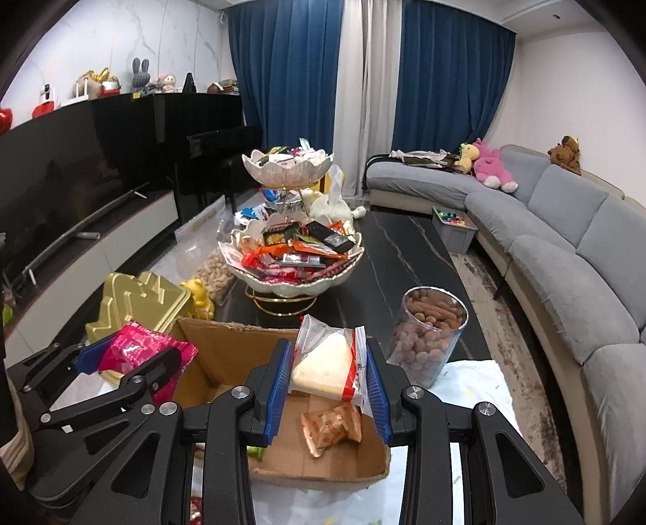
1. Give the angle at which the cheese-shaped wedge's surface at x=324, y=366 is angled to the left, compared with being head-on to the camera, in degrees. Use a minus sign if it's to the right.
8
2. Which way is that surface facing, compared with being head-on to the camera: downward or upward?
up
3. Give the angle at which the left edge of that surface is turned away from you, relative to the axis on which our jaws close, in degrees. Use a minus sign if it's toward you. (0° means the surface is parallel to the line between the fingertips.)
7
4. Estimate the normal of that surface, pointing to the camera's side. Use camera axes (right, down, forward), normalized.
[-0.13, -0.68, -0.72]
